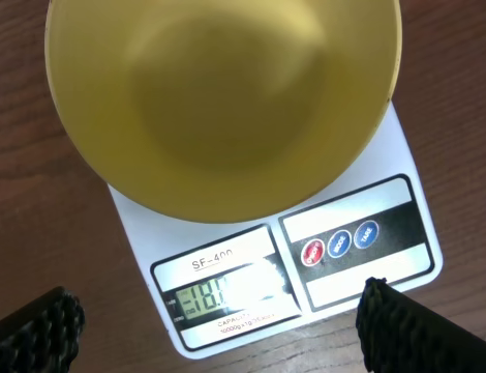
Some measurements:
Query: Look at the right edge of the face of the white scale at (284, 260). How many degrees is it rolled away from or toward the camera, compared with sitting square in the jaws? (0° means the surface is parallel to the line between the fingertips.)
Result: toward by 3°
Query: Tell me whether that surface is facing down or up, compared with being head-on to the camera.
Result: down
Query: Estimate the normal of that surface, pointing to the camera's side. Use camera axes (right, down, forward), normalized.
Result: [0.02, 0.13, -0.99]
